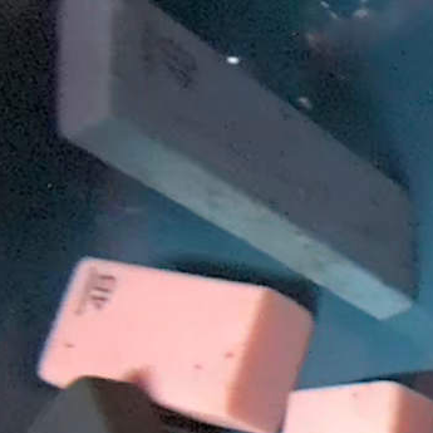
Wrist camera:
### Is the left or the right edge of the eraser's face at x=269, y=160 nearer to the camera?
The left edge

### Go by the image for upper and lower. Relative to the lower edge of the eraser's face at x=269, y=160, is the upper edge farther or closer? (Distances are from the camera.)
Farther

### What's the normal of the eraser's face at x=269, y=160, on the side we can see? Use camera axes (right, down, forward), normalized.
[0.56, -0.41, -0.72]

